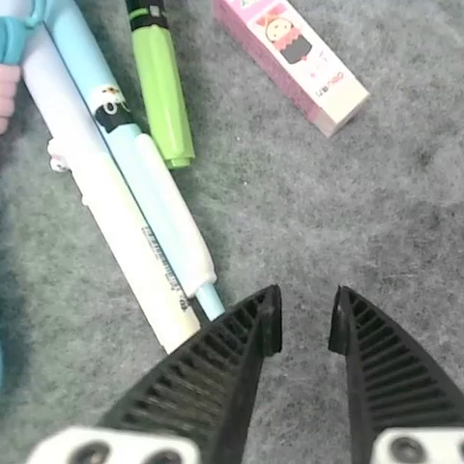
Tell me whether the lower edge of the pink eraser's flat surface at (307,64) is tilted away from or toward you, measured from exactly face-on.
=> Toward me.
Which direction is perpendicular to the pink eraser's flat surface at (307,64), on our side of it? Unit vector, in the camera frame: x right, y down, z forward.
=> [-0.02, -0.09, -1.00]
